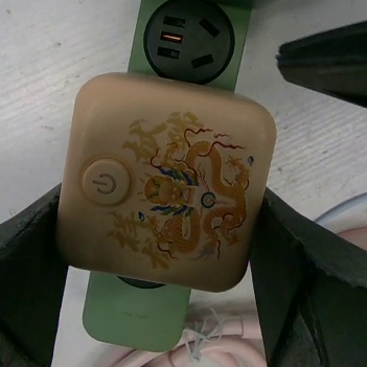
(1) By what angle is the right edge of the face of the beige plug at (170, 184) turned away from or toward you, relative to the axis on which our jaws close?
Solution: away by 1 deg
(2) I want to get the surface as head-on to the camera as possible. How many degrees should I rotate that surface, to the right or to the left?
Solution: 0 deg
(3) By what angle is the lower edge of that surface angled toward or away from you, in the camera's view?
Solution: away by 11 deg
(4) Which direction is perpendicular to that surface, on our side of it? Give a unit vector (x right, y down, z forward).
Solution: [0.02, 0.19, -0.98]
